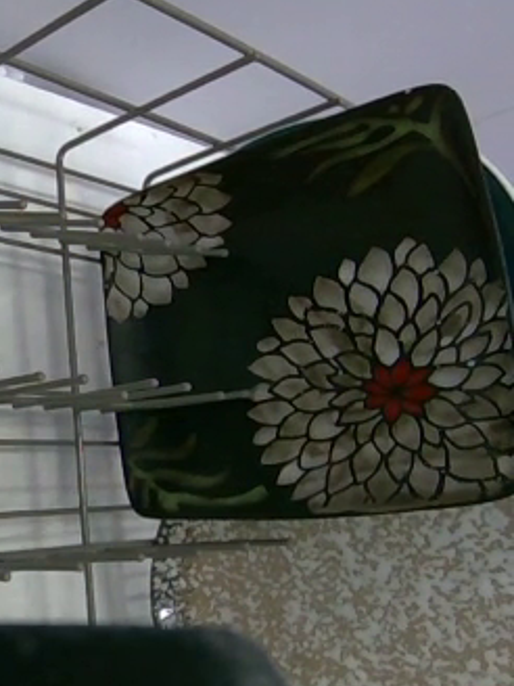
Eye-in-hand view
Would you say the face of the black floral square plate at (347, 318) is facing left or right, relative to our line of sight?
left

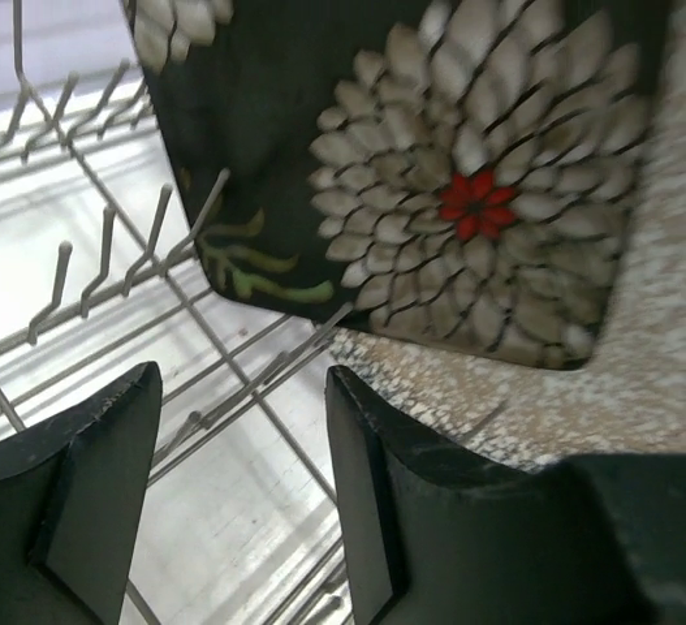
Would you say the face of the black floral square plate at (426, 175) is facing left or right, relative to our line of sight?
left

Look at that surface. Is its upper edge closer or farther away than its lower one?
closer

